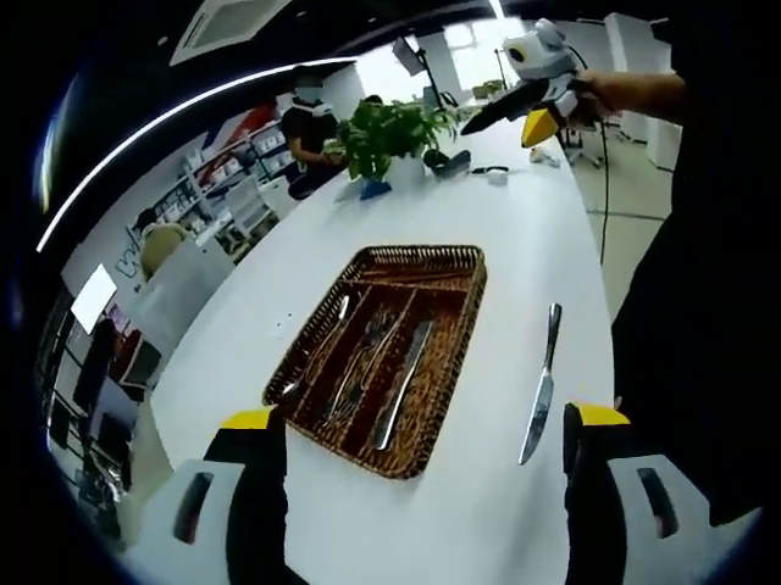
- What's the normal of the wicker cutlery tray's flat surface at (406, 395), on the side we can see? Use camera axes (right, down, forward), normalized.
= [-0.35, -0.68, -0.64]
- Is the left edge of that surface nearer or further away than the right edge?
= further away
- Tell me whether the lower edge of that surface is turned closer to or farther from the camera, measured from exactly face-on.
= closer to the camera
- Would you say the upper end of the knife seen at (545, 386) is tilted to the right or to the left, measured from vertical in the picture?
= to the right
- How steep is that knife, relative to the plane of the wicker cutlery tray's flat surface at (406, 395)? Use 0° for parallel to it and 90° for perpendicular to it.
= 0 degrees
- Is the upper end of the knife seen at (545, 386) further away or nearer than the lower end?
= further away
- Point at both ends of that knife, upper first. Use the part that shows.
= (555, 303) and (525, 465)
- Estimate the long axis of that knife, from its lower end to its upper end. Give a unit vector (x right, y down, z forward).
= [0.44, -0.72, 0.53]
